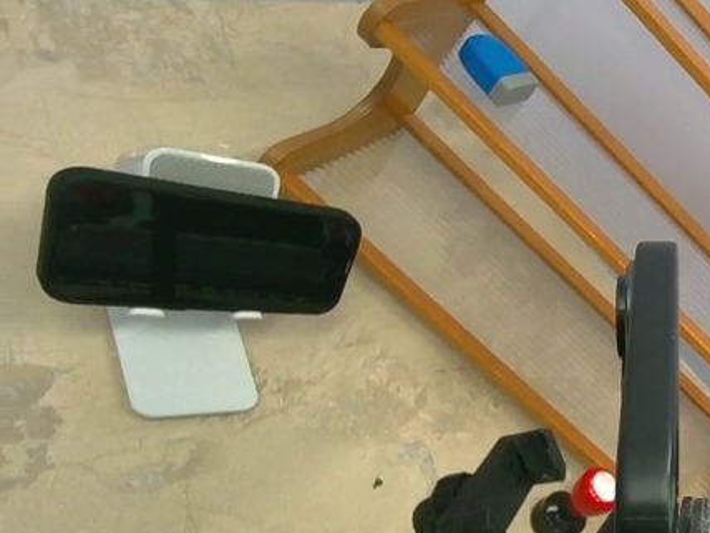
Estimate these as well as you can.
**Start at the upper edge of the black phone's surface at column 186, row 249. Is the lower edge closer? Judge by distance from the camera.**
no

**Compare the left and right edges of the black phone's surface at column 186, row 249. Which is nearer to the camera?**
the left edge

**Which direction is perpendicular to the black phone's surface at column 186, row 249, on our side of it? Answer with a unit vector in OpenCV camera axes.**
(0.38, 0.50, -0.78)

